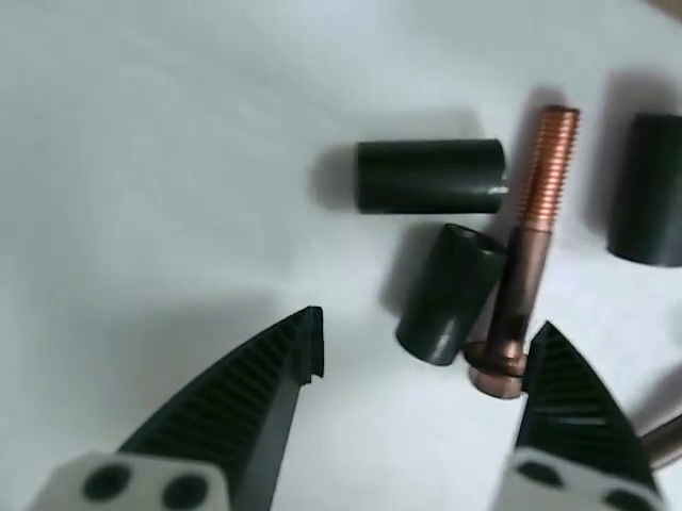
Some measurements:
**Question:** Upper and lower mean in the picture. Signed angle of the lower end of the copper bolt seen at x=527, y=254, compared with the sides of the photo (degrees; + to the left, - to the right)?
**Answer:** 15

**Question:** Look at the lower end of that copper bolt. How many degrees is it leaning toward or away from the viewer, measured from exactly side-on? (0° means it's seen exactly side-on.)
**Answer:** Away by 15°.

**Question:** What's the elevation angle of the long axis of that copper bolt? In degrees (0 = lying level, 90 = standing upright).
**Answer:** 1°.

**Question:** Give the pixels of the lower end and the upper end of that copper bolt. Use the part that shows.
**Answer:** x=490, y=395 and x=566, y=106

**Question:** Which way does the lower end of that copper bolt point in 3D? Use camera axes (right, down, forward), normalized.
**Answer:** (-0.13, 0.94, 0.31)

